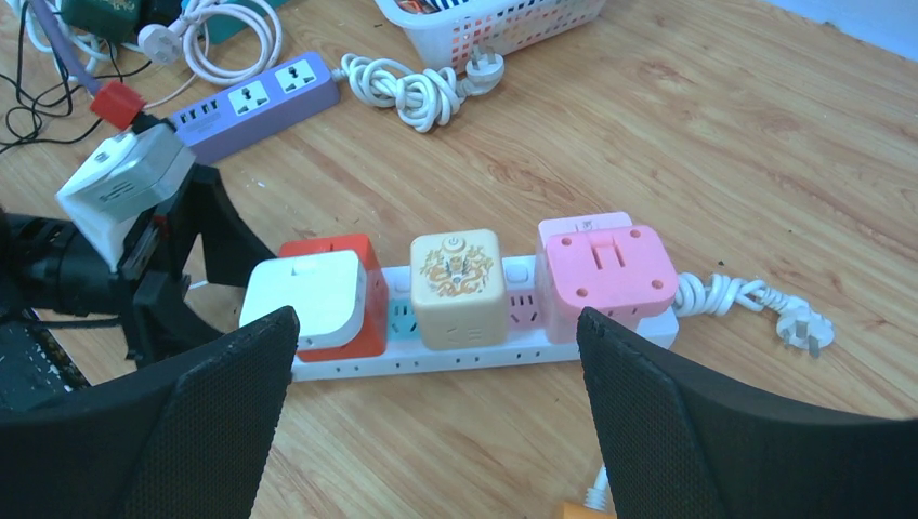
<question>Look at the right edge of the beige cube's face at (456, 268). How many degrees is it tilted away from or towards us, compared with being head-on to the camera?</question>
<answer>Towards us by 6 degrees</answer>
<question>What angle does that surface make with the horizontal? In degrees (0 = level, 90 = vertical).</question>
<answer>4 degrees</answer>
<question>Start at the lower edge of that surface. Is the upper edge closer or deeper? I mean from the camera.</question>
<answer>Deeper</answer>
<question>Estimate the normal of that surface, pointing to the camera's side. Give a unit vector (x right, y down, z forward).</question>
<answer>(-0.08, -0.47, -0.88)</answer>
